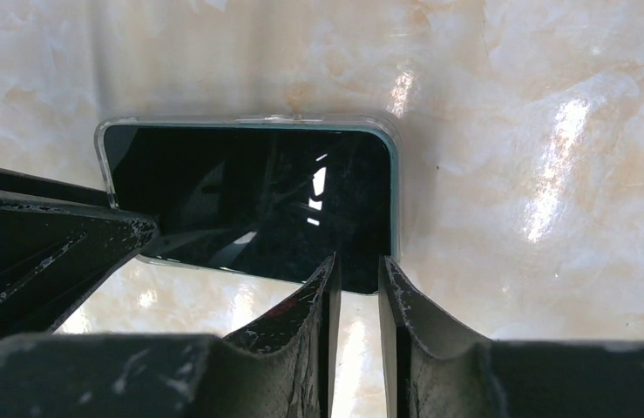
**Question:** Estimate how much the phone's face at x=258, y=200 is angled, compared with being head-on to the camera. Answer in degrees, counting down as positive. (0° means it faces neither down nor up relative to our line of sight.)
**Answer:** 20

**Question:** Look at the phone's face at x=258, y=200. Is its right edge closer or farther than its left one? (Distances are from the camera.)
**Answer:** closer

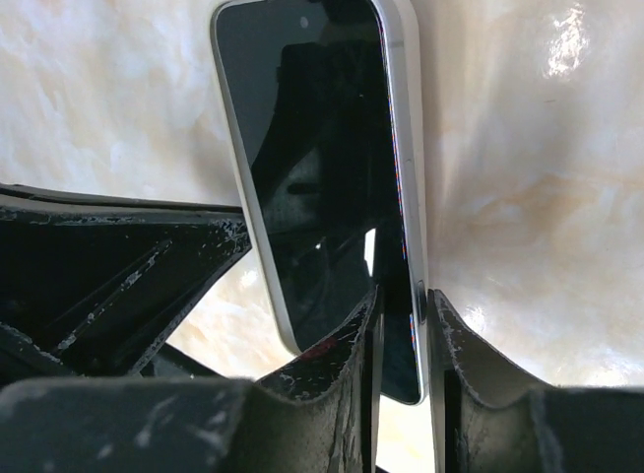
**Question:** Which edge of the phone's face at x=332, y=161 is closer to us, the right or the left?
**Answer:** right

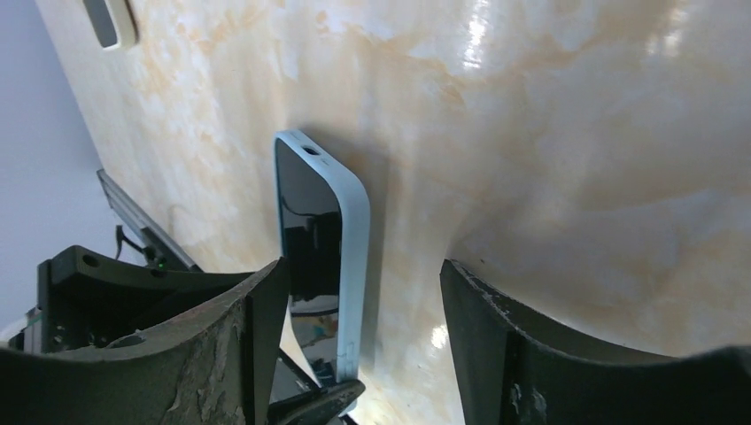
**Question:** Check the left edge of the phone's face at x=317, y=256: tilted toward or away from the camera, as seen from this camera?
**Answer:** away

